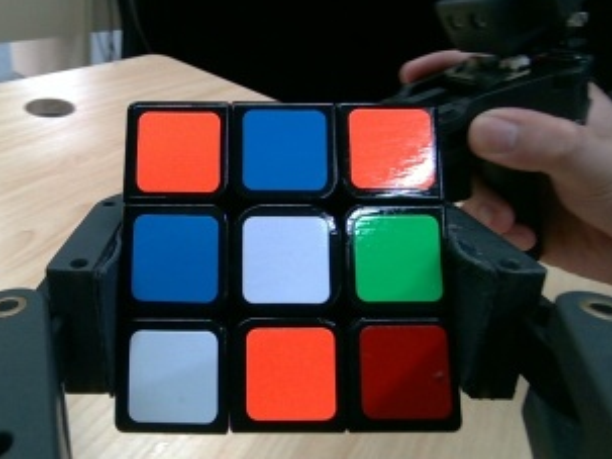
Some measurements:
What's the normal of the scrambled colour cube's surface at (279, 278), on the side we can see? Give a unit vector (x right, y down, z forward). (0.15, -0.14, -0.98)
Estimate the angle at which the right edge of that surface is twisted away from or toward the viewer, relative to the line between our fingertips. 2° toward.
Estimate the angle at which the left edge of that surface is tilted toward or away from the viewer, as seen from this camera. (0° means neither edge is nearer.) 5° toward.
